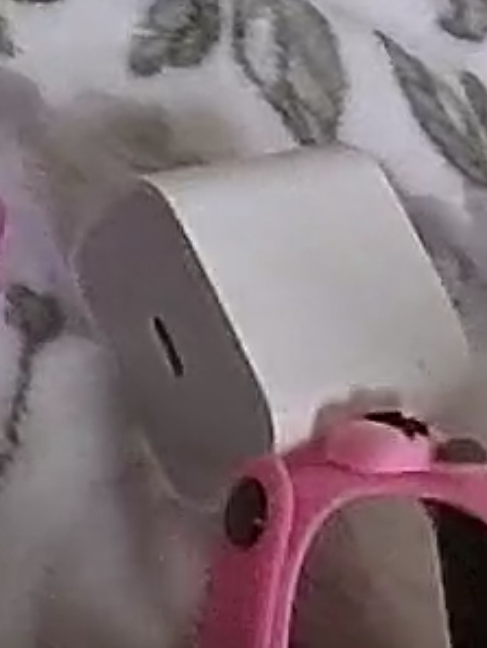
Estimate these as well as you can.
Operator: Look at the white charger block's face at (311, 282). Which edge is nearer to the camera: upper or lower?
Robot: the lower edge
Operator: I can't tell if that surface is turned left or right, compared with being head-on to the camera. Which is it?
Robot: right
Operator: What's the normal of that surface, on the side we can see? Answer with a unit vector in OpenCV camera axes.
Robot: (0.53, -0.44, -0.72)
